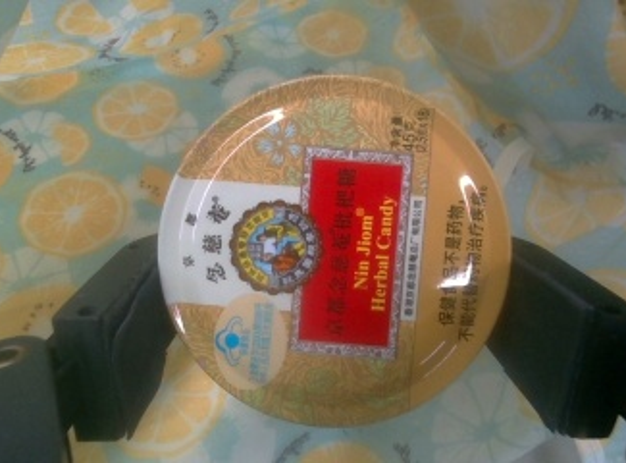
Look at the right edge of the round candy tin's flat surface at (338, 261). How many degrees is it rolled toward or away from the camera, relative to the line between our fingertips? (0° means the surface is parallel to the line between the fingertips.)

4° away

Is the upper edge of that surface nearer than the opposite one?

yes

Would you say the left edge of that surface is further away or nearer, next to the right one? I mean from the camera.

nearer

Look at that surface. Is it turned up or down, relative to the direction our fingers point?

up

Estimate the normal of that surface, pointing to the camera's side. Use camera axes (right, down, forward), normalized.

x=0.14, y=0.13, z=-0.98

